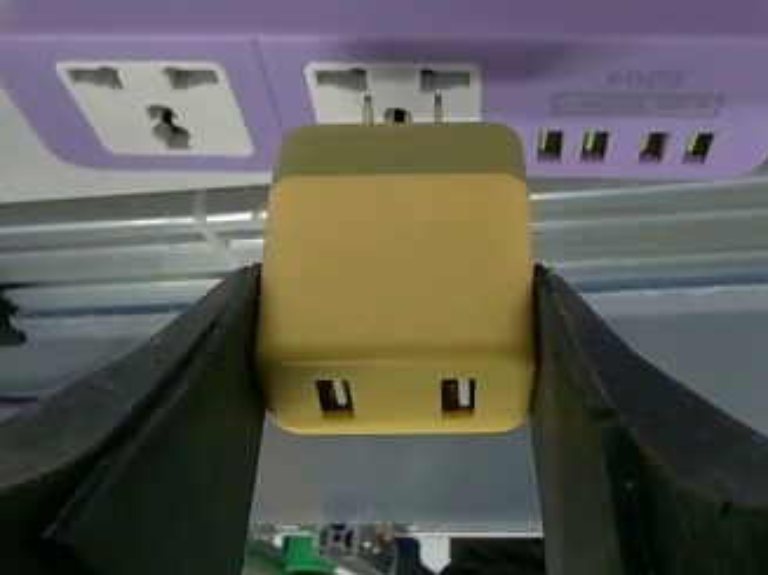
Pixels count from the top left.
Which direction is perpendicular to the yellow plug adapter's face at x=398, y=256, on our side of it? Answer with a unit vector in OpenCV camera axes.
x=-0.06, y=-0.40, z=-0.92
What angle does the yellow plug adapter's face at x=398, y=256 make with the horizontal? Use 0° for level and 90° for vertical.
89°
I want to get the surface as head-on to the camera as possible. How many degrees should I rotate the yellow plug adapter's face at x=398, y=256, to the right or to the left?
turn it 3° to the right
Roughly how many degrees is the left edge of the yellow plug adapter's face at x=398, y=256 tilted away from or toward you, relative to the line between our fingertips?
0°
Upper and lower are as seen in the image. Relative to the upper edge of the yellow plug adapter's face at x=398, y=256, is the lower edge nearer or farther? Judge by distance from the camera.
nearer
